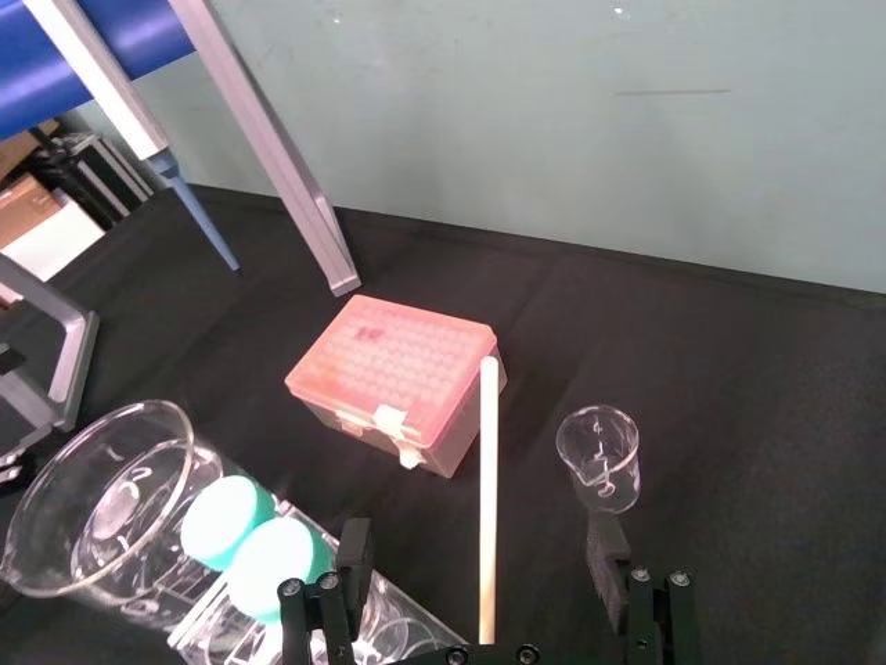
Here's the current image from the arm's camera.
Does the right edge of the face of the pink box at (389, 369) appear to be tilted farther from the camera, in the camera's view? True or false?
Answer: False.
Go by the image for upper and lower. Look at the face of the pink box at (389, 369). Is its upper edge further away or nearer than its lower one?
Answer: Further away.
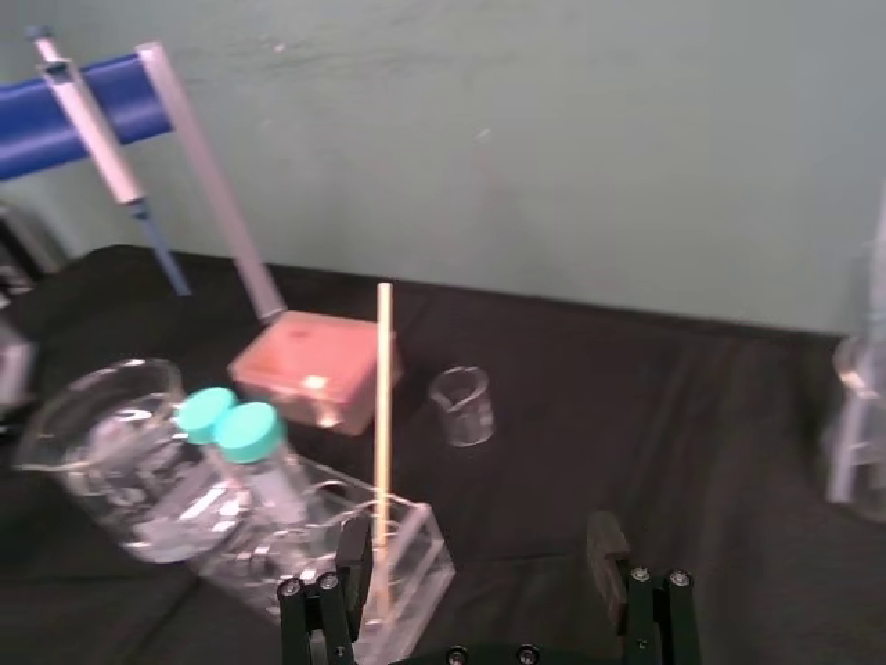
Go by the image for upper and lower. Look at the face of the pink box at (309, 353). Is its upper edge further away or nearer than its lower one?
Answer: Further away.
